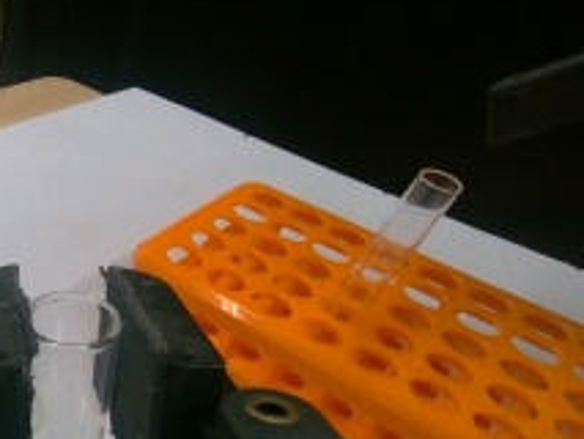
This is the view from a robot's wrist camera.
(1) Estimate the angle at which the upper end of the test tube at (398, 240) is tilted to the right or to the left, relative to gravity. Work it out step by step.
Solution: Ends: upper (445, 173); lower (354, 301)
Axis, lower to upper (right, down, forward): x=0.34, y=-0.76, z=-0.55
Up: x=0.34, y=-0.84, z=-0.43
Result: Right by 3°
